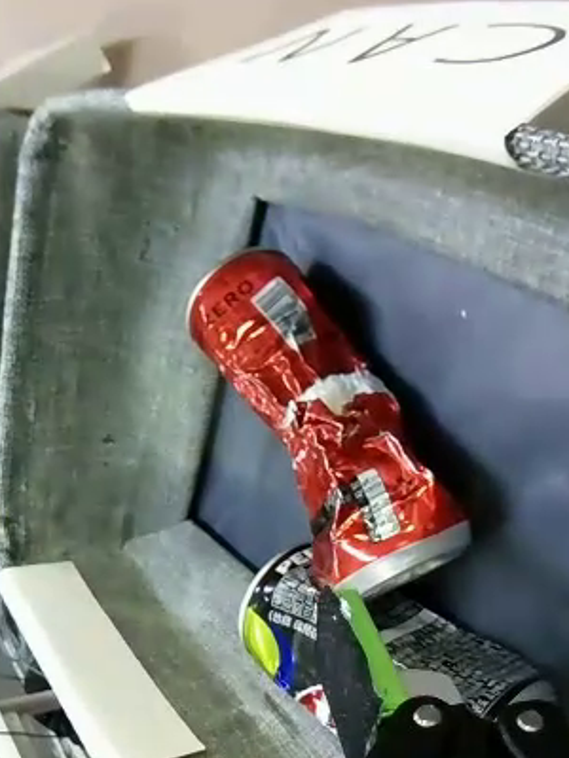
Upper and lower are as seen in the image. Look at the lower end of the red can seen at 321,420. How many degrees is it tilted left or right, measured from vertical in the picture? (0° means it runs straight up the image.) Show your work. Ends: lower 414,580; upper 219,265
Result: 32 degrees right
